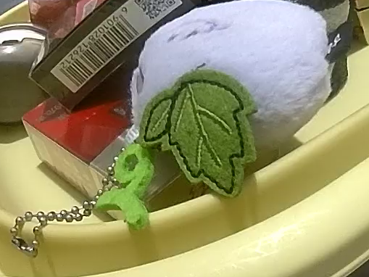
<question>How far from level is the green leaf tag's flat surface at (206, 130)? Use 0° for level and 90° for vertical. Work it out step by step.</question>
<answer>Normal (right, down, forward): [-0.36, -0.18, -0.92]
Up: [-0.21, -0.78, -0.59]
Result: 41°</answer>
